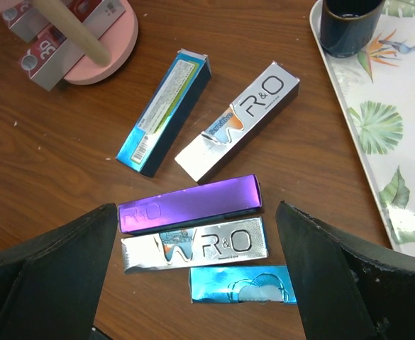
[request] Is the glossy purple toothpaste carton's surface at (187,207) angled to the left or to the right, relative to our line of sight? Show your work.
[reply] Normal (right, down, forward): (-0.26, -0.22, -0.94)
Result: Left
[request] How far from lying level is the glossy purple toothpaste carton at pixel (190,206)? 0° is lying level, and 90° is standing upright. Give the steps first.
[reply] Ends: left (119,222); right (260,191)
Axis, right to left (right, down, forward): (-0.95, 0.24, 0.21)
Up: (-0.25, -0.23, -0.94)
Result: 1 degree
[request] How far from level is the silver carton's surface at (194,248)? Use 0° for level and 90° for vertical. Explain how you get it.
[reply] Normal (right, down, forward): (-0.25, -0.24, -0.94)
Up: (-0.25, -0.23, -0.94)
Result: 0 degrees
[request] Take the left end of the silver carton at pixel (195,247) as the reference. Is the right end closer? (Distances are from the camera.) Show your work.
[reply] Ends: right (265,237); left (122,258)
Axis, left to right (right, down, forward): (0.96, -0.21, -0.21)
Result: Yep
